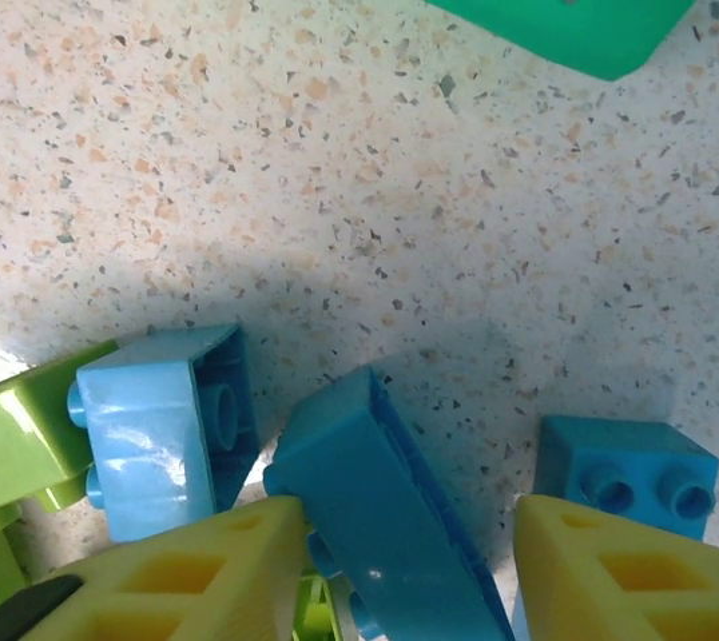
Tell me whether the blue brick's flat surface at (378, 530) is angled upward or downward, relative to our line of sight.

downward

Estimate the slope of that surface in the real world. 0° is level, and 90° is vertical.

4 deg

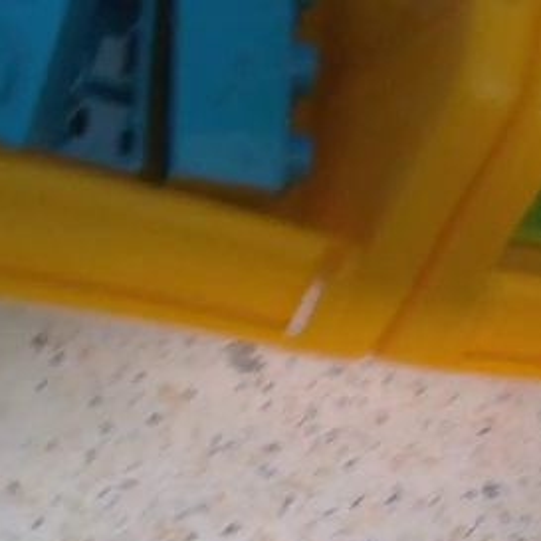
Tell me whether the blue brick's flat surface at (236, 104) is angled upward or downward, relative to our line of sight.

upward

